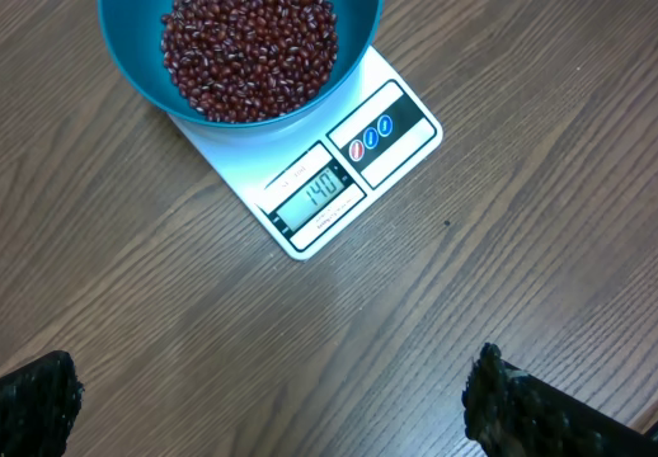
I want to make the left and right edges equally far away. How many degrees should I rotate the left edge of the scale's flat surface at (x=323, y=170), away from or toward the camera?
Turn it away from the camera by 7 deg
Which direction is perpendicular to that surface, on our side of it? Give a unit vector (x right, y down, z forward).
[0.13, 0.00, -0.99]
